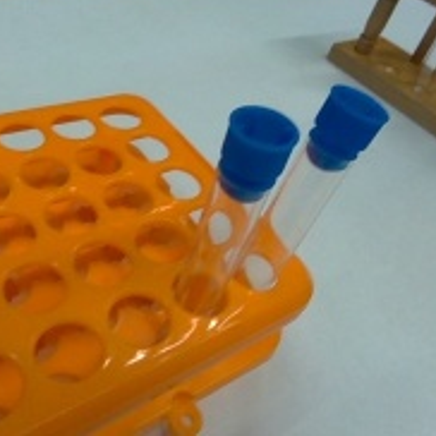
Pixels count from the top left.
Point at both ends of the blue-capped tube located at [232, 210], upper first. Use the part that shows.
[271, 109] and [192, 312]

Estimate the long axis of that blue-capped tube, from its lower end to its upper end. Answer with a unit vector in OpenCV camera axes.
x=0.23, y=-0.63, z=-0.74

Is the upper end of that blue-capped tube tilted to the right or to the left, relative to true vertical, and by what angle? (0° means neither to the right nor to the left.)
to the left by 1 deg

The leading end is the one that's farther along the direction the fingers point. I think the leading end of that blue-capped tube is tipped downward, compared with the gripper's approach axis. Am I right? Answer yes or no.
yes

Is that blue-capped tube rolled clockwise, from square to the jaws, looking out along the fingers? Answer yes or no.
yes

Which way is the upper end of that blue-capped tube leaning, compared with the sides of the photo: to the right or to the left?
to the right

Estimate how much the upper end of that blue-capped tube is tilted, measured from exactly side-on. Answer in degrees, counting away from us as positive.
-49

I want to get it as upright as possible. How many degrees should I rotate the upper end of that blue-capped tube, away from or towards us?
turn it away from us by 4 deg

